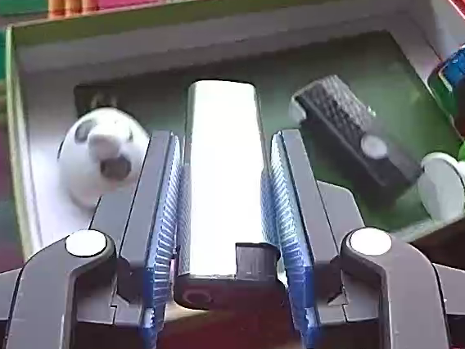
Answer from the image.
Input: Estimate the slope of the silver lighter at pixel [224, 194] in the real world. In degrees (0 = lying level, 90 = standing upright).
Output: 14°.
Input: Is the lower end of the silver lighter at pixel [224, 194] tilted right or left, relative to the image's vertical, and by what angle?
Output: 1° right.
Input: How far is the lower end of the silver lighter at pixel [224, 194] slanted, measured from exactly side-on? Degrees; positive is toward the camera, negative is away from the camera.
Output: 45
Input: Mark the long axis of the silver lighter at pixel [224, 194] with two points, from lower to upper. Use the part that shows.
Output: [226, 308] and [222, 80]
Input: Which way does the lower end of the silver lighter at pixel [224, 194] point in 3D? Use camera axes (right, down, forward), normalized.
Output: [0.02, 0.71, -0.71]
